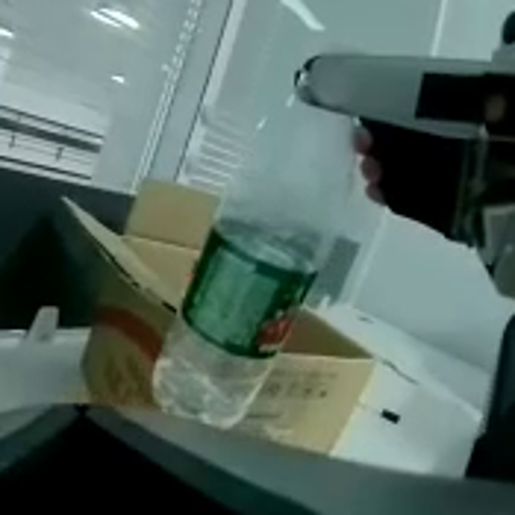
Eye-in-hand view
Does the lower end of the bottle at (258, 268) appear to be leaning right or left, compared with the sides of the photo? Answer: left
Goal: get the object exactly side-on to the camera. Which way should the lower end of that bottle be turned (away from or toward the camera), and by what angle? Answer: turn it toward the camera by 18 degrees
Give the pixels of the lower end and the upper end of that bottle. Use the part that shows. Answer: (182, 420) and (322, 111)
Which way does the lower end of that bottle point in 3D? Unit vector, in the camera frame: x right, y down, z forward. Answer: (-0.39, 0.88, 0.26)
